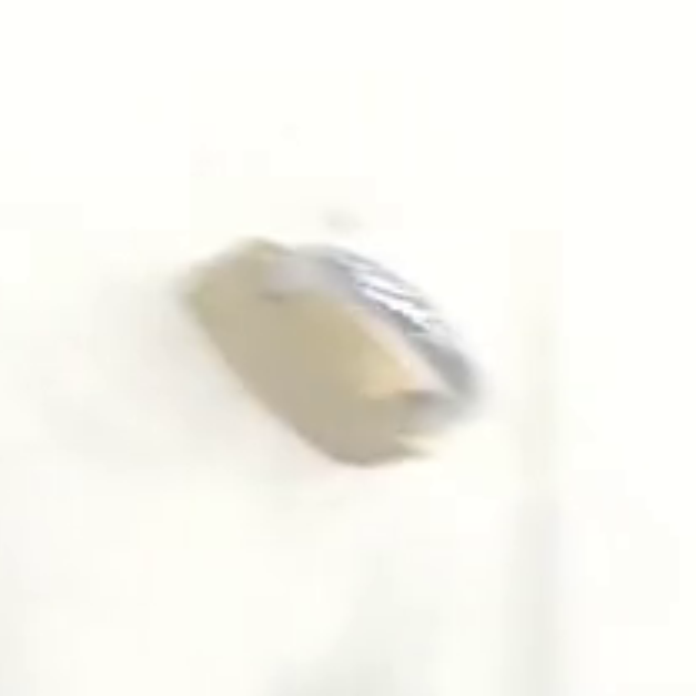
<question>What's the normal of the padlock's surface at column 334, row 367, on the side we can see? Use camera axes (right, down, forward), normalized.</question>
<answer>[-0.54, 0.69, -0.48]</answer>
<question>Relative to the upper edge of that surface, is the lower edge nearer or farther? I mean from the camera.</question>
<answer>farther</answer>
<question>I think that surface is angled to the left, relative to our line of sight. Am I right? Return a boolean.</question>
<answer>true</answer>
